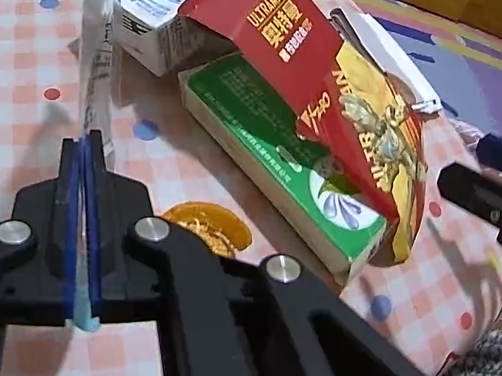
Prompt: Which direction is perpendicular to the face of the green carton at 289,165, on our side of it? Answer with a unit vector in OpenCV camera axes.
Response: x=0.32, y=-0.47, z=-0.82

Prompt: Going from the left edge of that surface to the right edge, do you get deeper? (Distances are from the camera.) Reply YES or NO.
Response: YES

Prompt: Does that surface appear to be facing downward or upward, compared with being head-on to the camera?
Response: Up.

